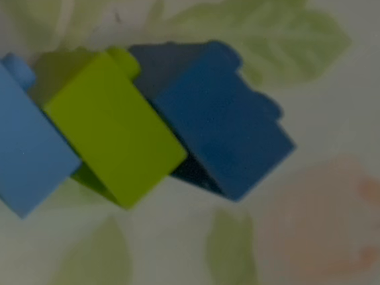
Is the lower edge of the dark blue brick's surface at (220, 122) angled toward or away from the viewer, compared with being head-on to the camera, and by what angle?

7 degrees away from the viewer

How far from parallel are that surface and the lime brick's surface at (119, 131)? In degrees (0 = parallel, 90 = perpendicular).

2 degrees

